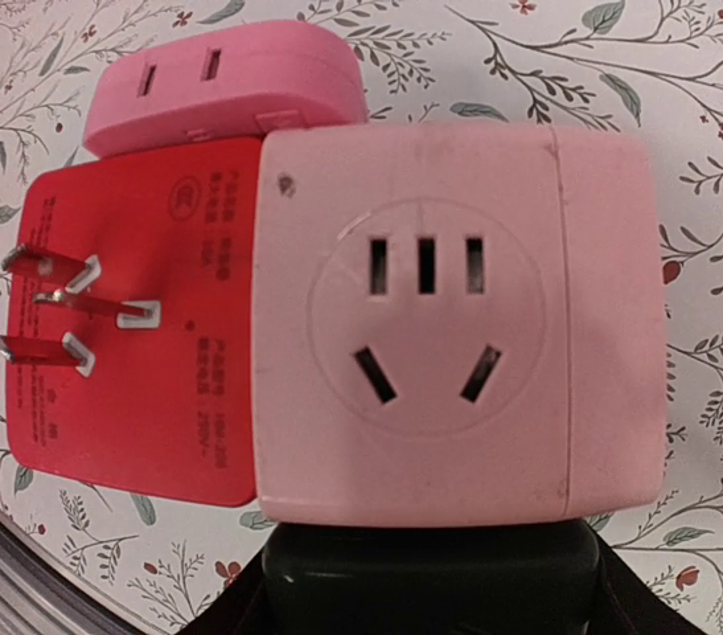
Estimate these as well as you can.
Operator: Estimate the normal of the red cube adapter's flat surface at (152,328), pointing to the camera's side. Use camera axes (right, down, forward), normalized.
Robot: x=-0.14, y=-0.11, z=-0.98
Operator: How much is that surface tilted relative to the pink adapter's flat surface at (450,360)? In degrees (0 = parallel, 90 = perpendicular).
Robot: 2 deg
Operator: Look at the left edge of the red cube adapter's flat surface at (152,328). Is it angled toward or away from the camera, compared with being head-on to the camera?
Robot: away from the camera
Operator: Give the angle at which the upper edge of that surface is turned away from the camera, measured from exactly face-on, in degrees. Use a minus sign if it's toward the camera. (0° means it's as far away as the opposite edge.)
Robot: 6
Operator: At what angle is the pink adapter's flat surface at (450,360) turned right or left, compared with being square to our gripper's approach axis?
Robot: 1 deg right
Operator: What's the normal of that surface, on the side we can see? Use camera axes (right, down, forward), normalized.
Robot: x=-0.14, y=-0.08, z=-0.99
